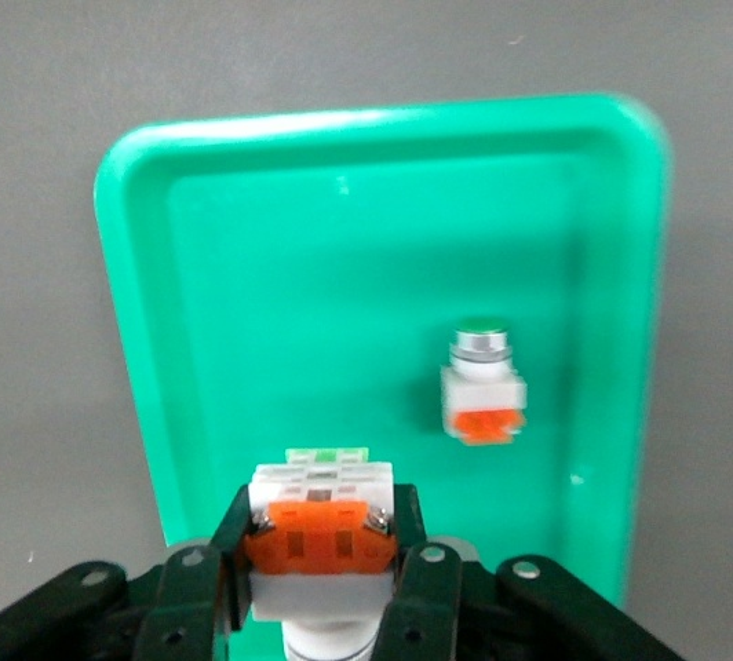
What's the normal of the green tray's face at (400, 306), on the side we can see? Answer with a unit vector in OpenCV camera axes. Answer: [0.00, 0.30, -0.95]
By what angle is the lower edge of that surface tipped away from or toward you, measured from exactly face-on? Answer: 15° away
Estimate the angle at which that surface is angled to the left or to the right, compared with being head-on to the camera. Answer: 4° right
